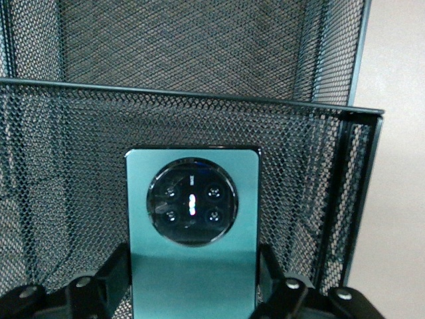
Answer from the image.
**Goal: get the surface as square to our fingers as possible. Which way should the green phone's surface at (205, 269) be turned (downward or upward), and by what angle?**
Turn it 3 degrees upward.

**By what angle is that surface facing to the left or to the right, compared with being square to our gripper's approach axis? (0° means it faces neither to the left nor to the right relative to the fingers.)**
0 degrees.

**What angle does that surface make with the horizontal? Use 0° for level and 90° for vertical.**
3 degrees.

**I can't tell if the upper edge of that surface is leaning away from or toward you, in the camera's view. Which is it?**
Toward me.

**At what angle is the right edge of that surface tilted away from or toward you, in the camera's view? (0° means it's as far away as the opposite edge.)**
1 degree toward me.

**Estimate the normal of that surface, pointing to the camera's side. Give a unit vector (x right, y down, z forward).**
x=0.01, y=0.16, z=-0.99

